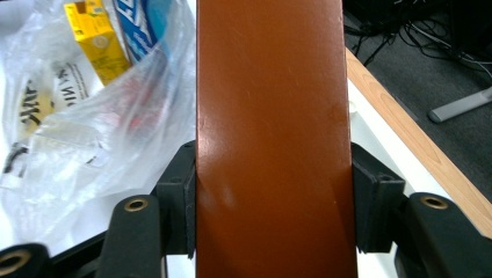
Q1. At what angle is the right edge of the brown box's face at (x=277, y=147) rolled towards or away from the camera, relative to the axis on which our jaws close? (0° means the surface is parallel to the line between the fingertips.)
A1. 1 degree away from the camera

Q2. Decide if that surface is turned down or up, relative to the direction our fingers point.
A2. Up

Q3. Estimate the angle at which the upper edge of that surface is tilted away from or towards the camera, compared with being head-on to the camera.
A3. 3 degrees away from the camera

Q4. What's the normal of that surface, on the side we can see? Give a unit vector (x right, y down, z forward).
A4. x=0.03, y=-0.09, z=-1.00

